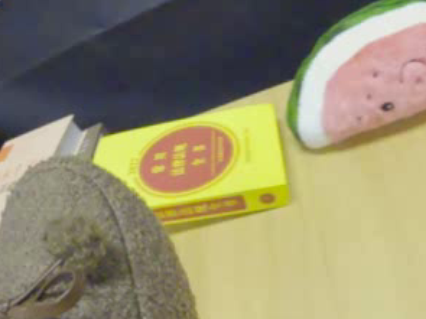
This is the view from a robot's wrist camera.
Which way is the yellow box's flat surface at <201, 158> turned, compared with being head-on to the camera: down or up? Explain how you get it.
Normal (right, down, forward): [-0.28, -0.68, -0.68]
Result: up

